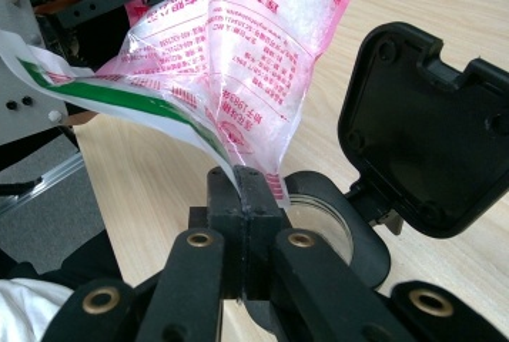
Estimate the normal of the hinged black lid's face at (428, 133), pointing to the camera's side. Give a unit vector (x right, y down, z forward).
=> [-0.91, 0.33, -0.26]
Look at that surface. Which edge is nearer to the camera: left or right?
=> Right.
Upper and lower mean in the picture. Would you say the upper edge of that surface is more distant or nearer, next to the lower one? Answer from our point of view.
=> Nearer.
